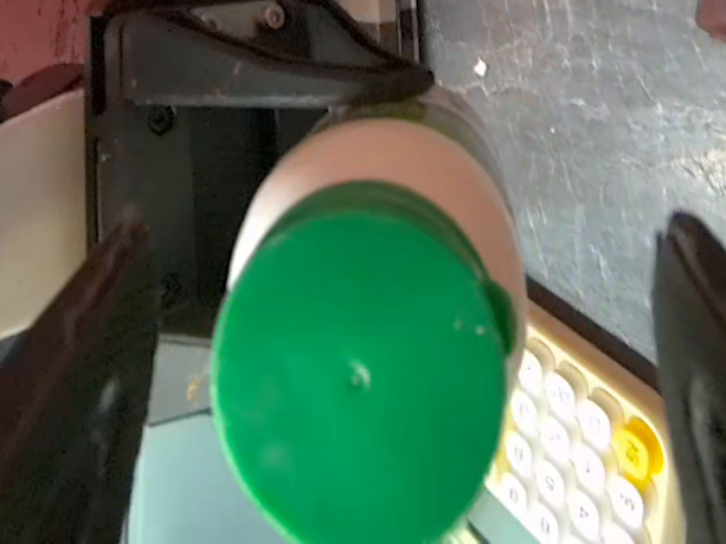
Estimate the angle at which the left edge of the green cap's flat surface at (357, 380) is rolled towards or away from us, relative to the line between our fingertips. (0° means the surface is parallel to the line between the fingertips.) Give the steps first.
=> Normal (right, down, forward): x=-0.08, y=0.23, z=-0.97
Line between the fingertips: x=1.00, y=0.00, z=-0.03
Result: 3 degrees away from us.
